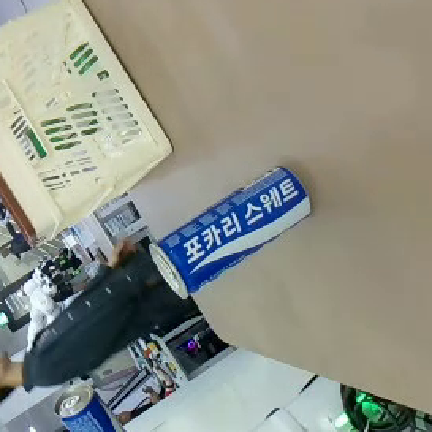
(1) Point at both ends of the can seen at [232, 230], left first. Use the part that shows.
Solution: [164, 276] and [301, 184]
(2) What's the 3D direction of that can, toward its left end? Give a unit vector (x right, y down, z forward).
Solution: [-0.80, 0.53, -0.29]
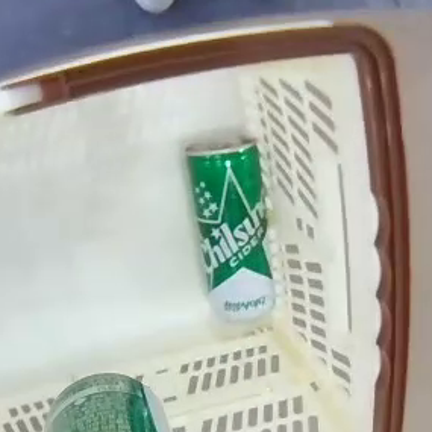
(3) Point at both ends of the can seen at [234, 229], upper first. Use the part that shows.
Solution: [223, 137] and [243, 321]
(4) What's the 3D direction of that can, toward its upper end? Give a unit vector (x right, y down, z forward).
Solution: [-0.11, -0.96, -0.27]
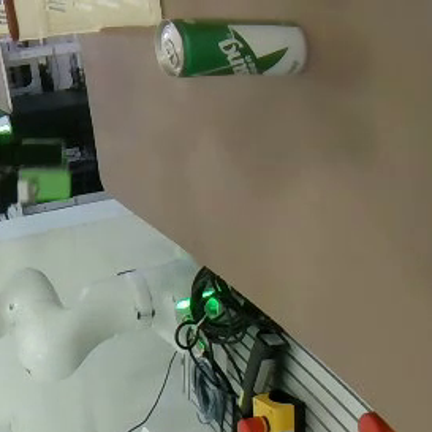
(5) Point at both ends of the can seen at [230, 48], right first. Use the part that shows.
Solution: [305, 53] and [155, 48]
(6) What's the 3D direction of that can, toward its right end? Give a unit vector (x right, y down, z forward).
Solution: [0.89, -0.11, 0.44]
